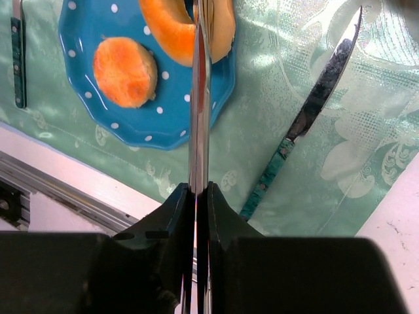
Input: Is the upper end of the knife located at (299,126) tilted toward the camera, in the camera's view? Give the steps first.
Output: Ends: upper (371,10); lower (242,218)
Axis, lower to upper (right, down, forward): [0.38, -0.81, -0.45]
Result: yep
